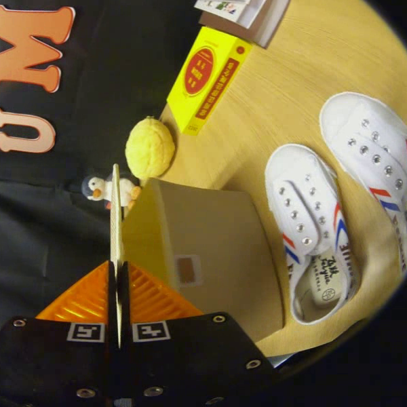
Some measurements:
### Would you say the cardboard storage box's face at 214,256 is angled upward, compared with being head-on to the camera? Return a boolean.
True

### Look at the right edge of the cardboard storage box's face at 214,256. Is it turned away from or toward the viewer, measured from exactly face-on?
Away.

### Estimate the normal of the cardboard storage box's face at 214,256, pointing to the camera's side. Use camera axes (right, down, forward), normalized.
[0.54, -0.54, -0.65]

